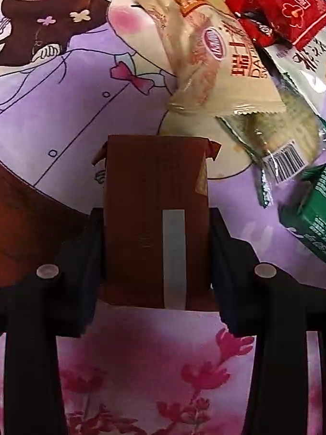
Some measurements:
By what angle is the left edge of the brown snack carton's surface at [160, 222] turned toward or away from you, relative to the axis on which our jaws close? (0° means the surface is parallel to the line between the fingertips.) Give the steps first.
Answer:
Normal (right, down, forward): (0.03, -0.13, -0.99)
Line between the fingertips: (1.00, 0.00, 0.05)
Result: 1 deg away
